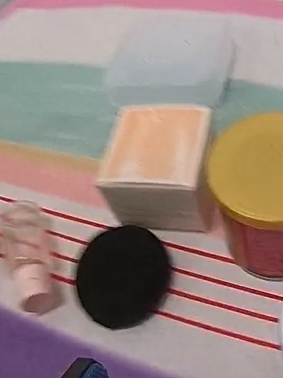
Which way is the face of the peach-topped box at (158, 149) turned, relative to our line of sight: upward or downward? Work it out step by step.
Normal (right, down, forward): (-0.28, -0.54, -0.79)
Result: Up
